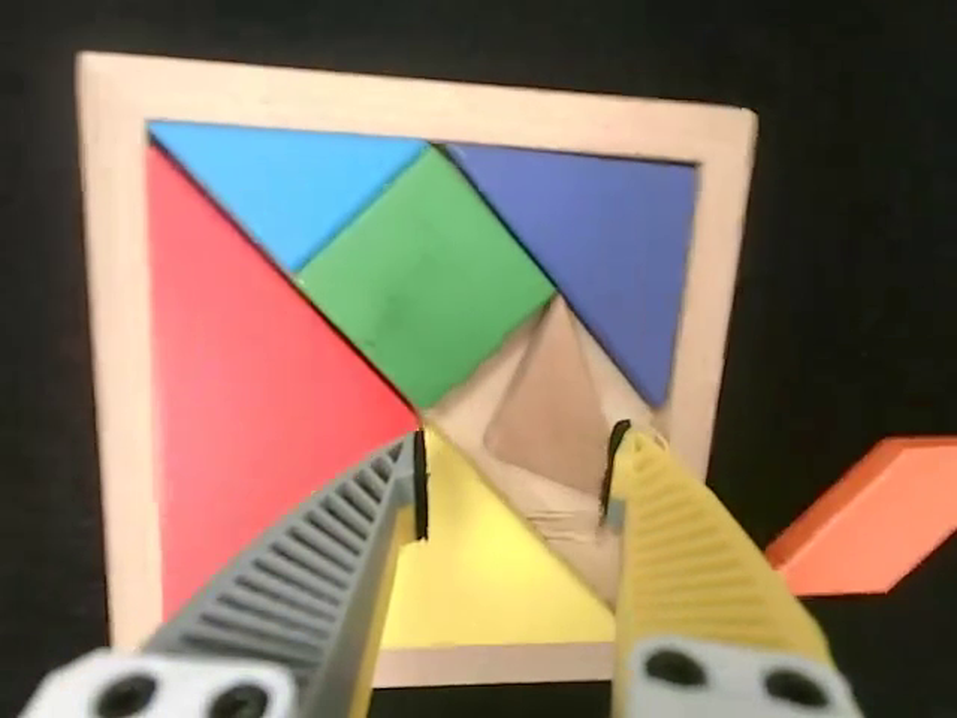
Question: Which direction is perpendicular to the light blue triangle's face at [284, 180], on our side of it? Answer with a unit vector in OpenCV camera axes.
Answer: (0.14, 0.16, -0.98)

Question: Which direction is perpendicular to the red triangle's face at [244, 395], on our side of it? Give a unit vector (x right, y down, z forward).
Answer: (0.14, 0.20, -0.97)

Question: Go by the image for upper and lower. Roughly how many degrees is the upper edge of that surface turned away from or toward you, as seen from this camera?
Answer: Toward me by 15°.

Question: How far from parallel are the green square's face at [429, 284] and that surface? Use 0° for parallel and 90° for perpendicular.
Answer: 1°.

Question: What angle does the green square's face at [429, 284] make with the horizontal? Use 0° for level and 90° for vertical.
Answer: 1°.

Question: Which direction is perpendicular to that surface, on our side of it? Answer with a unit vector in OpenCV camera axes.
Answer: (0.14, 0.19, -0.97)

